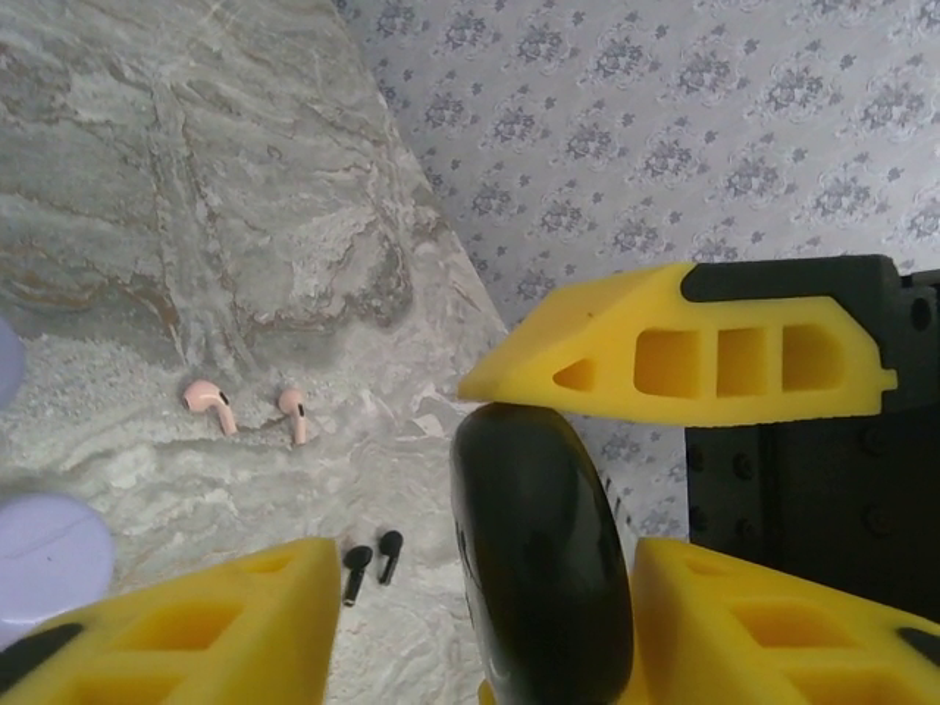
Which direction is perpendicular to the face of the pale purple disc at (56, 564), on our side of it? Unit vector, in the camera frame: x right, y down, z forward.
[0.81, -0.37, -0.47]
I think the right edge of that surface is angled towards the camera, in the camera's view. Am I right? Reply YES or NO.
NO
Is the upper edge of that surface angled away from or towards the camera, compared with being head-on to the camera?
away
